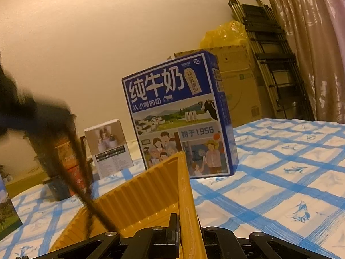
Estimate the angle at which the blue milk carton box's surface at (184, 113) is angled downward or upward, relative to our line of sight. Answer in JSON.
{"direction": "down", "degrees": 8}
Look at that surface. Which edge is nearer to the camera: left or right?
the right edge
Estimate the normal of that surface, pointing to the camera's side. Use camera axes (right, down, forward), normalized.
x=-0.41, y=0.19, z=-0.89
